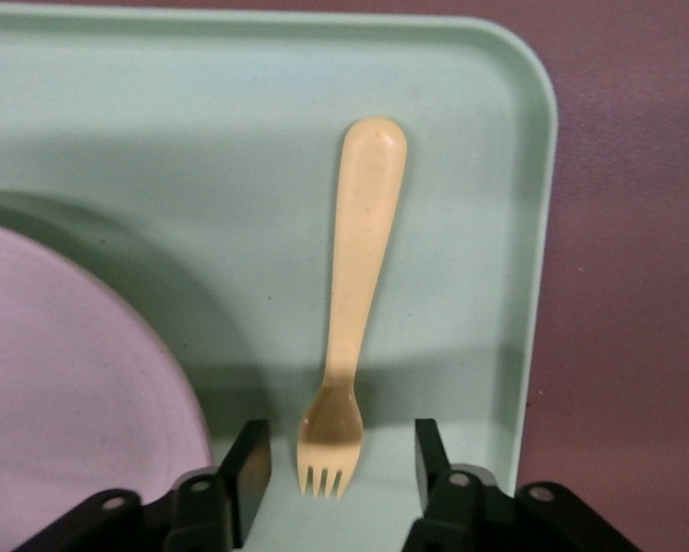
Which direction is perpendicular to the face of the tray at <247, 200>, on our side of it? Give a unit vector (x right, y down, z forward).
[-0.02, 0.26, -0.97]
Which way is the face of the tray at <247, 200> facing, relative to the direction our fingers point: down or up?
Down
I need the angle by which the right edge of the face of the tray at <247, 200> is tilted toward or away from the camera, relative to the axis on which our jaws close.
Away from the camera by 2°
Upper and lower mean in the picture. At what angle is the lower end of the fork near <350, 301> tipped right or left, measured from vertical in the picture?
Left by 8°
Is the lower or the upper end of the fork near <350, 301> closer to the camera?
The upper end
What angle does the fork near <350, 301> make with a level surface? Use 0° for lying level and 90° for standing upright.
1°
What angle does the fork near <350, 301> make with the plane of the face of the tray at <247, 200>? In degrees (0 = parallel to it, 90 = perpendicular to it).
0°
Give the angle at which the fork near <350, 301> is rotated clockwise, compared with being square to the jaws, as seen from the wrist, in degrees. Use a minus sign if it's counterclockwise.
9
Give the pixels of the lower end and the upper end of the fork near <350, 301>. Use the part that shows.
<322, 496> and <377, 116>
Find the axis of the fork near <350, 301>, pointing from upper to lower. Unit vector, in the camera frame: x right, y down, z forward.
[-0.13, 0.96, 0.26]
